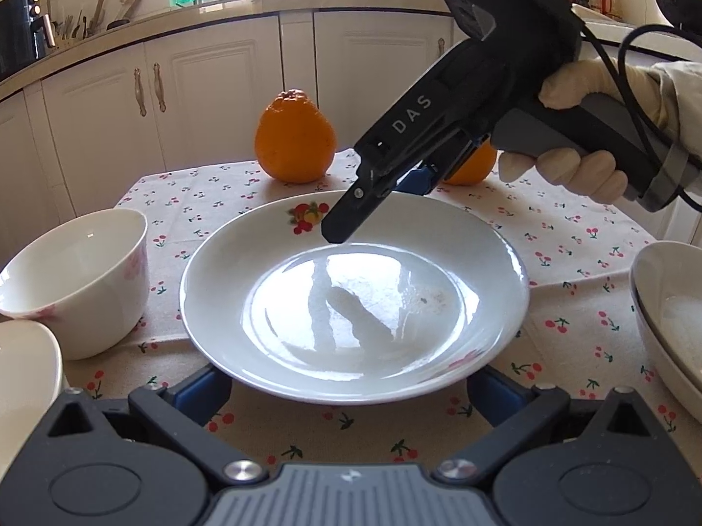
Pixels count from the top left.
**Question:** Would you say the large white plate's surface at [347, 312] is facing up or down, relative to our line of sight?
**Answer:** Up.

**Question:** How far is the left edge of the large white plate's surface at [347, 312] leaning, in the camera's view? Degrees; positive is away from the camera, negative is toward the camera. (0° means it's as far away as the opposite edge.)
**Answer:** -6

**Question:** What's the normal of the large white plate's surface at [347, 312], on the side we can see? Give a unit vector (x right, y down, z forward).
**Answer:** [0.08, -0.81, -0.58]

